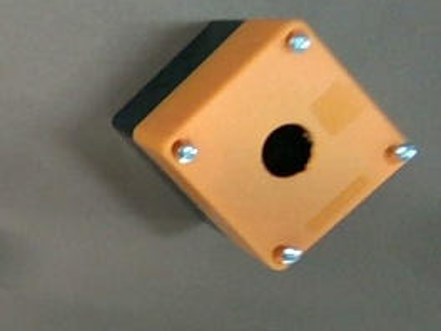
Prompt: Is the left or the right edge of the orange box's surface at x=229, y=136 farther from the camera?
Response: right

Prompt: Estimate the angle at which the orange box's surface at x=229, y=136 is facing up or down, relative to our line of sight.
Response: 12° down

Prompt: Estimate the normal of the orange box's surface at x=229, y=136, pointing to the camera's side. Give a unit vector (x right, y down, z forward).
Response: (0.43, 0.23, -0.87)

